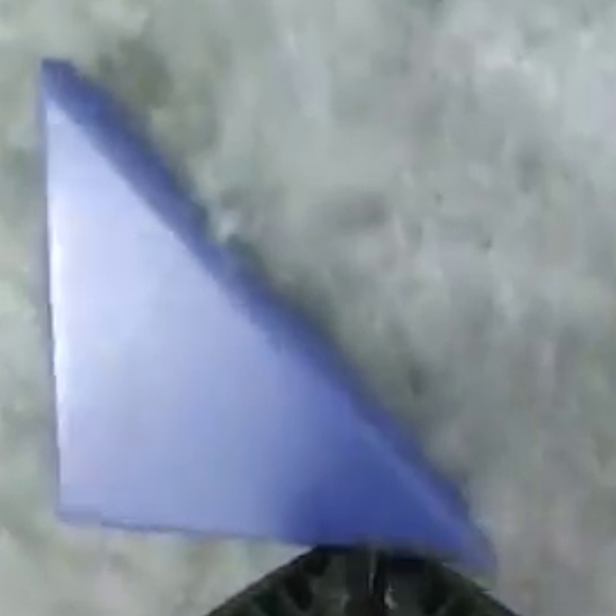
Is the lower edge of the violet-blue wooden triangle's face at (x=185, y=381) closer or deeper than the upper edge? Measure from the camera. Deeper.
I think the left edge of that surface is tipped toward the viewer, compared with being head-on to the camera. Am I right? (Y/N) N
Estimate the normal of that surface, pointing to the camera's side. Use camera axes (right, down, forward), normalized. (-0.10, 0.25, -0.96)
